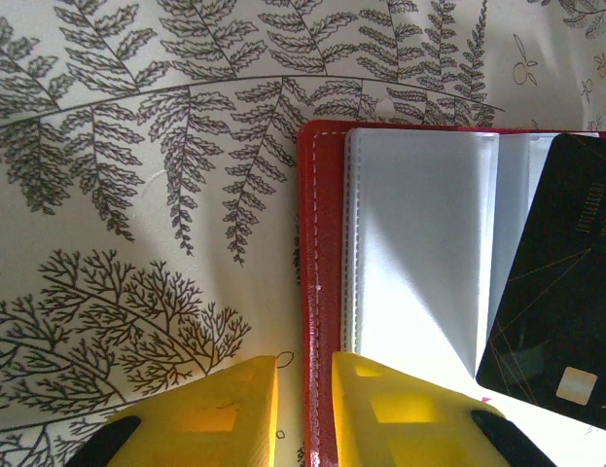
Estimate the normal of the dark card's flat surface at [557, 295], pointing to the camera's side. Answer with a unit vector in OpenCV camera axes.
[-0.45, 0.09, -0.89]

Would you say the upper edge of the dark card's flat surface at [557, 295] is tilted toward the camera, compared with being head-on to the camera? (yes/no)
yes

